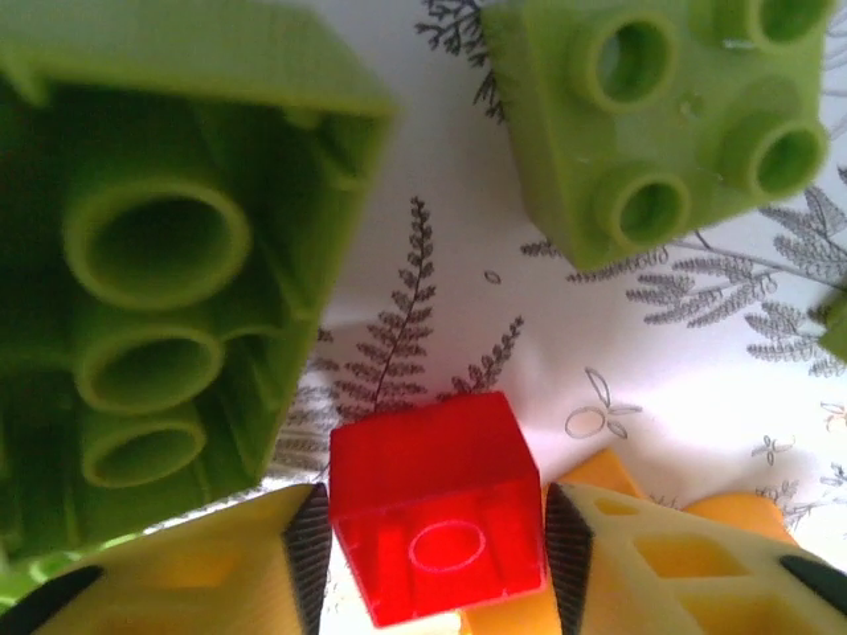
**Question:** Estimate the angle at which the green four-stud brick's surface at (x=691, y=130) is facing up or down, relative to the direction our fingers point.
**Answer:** down by 3°

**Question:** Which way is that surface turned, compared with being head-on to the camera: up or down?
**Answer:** down

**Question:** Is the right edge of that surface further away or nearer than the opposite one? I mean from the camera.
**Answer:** further away

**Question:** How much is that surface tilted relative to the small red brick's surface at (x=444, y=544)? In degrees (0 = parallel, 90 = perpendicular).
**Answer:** 7°

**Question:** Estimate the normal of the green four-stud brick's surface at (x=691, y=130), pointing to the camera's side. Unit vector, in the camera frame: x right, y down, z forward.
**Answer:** (0.13, 0.48, -0.87)

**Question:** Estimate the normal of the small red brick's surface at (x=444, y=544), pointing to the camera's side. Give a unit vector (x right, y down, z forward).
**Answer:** (0.12, 0.38, -0.92)

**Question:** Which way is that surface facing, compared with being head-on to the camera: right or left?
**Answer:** right

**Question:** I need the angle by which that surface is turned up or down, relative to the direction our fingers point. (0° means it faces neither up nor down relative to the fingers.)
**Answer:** up by 3°

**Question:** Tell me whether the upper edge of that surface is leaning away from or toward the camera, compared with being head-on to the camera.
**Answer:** toward the camera

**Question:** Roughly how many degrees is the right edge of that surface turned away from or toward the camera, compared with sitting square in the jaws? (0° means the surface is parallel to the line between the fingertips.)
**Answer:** away from the camera by 8°

